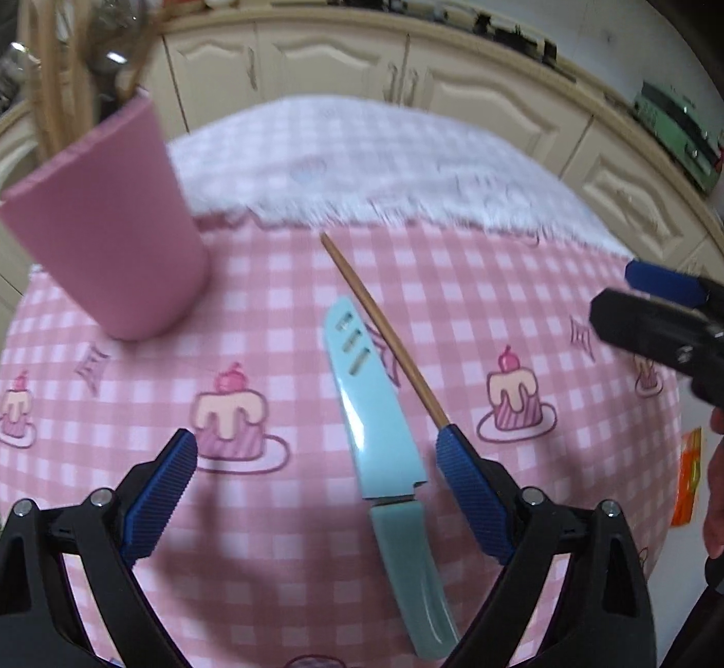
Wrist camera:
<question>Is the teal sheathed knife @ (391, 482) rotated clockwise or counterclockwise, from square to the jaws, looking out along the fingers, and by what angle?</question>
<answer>CCW by 17 degrees.</answer>
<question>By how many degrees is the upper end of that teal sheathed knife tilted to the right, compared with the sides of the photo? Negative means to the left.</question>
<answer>-15</answer>
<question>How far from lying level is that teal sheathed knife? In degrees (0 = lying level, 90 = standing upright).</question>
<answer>2 degrees.</answer>
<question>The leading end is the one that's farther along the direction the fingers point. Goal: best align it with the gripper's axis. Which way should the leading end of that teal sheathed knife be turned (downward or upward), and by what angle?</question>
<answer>Turn it down by 49 degrees.</answer>
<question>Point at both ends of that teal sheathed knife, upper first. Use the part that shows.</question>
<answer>(337, 298) and (433, 660)</answer>
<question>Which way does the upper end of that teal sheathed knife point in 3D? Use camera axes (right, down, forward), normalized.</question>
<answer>[-0.28, -0.87, 0.41]</answer>
